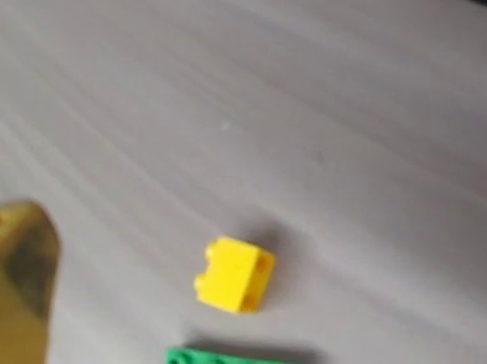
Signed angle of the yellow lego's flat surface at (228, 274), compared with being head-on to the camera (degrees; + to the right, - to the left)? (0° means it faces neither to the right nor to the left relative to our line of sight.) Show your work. Normal (right, down, forward): (-0.31, -0.25, -0.92)
Result: -20
